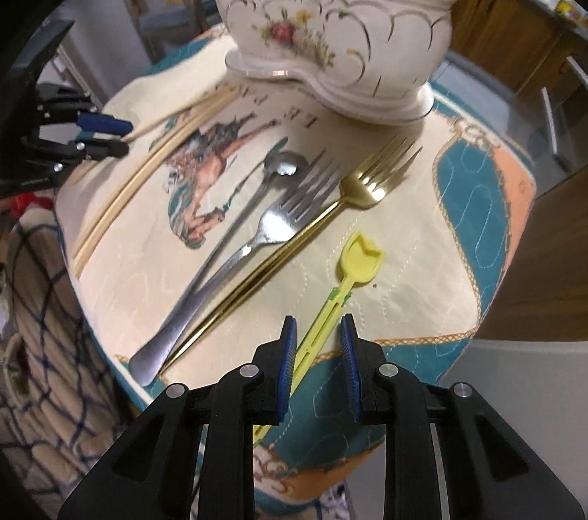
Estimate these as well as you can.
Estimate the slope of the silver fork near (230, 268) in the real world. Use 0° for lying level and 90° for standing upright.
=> 1 degree
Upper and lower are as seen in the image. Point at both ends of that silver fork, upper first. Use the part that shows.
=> (340, 167) and (133, 378)
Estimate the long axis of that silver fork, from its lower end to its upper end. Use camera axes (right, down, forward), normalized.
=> x=0.71, y=-0.69, z=0.14
